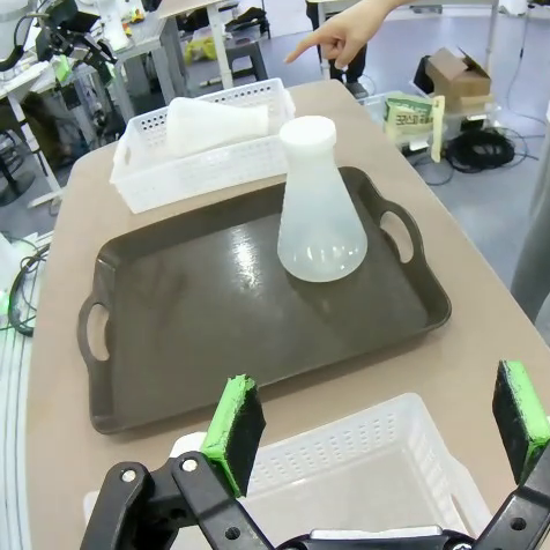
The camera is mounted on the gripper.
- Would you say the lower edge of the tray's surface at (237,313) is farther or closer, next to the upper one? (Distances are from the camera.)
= Closer
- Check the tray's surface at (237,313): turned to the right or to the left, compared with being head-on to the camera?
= To the left
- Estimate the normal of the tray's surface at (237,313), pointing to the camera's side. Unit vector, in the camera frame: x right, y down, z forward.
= x=-0.21, y=-0.63, z=-0.74
